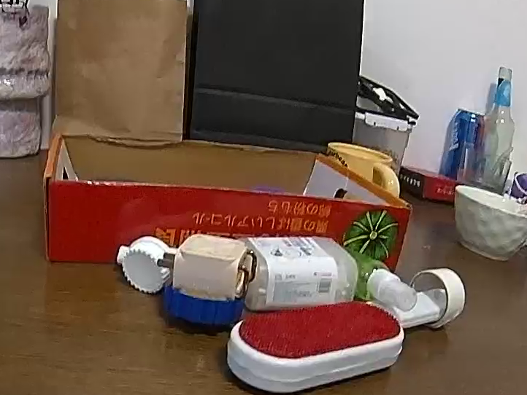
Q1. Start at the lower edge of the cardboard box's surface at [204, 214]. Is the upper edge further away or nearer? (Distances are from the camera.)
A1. nearer

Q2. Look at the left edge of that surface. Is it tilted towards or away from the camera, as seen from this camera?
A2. towards the camera

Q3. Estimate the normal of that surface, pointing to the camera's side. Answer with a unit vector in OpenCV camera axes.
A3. [0.29, 0.29, -0.91]

